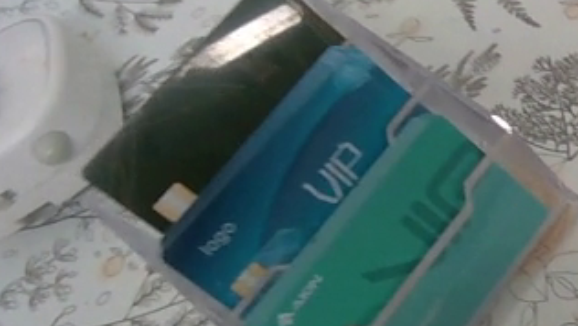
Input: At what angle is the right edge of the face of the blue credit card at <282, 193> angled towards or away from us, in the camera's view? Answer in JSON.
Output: {"direction": "away", "degrees": 3}
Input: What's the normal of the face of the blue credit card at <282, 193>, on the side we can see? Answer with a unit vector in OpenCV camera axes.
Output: [0.05, 0.05, -1.00]
